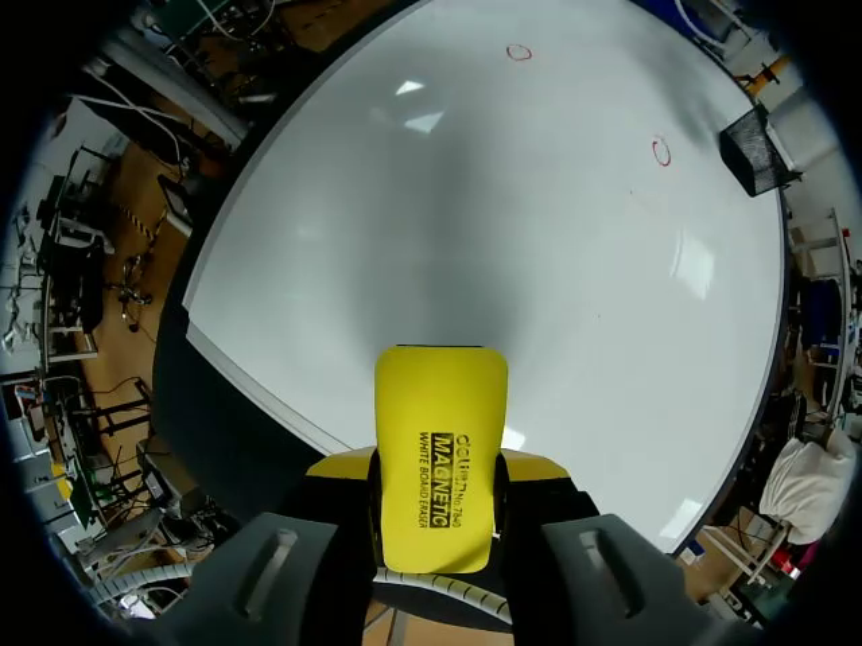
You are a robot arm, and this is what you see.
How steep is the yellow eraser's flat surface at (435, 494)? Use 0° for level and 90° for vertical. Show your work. Normal (right, down, forward): x=0.00, y=-0.09, z=-1.00
Up: x=-0.08, y=-0.01, z=-1.00
Result: 7°
